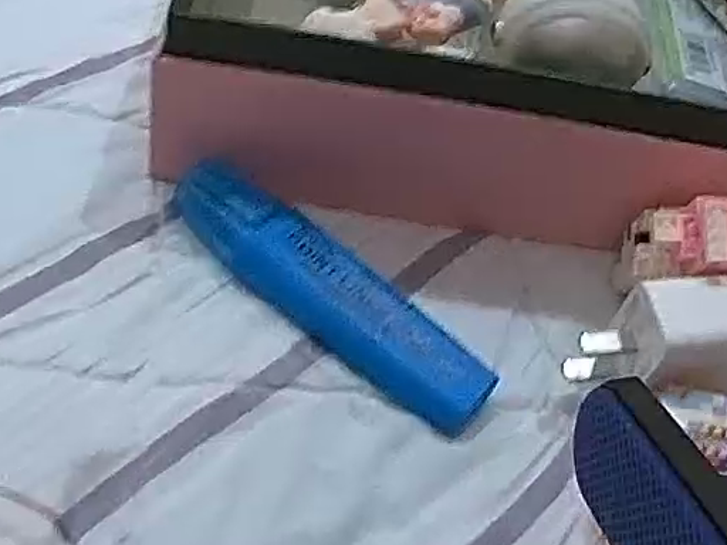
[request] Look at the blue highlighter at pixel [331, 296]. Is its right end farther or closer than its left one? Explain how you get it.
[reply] Ends: right [480, 414]; left [183, 176]
Axis, left to right (right, down, forward): [0.76, 0.59, -0.25]
Result: closer
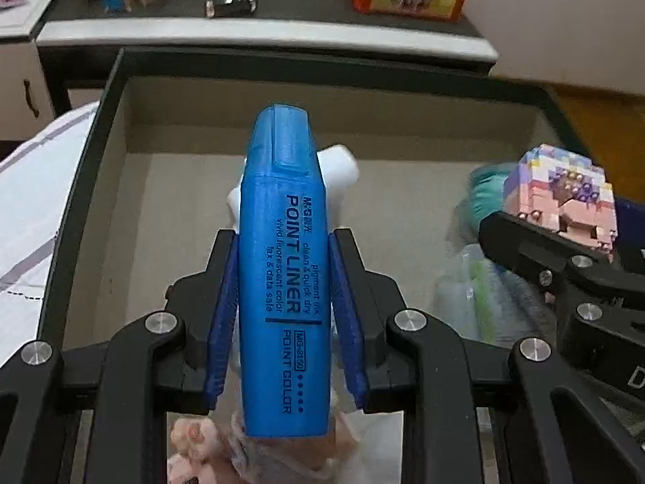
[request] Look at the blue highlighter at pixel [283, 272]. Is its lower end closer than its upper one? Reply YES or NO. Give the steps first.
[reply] Ends: lower [288, 437]; upper [279, 104]
Axis, upper to lower (right, down, forward): [0.06, 0.97, -0.25]
Result: YES
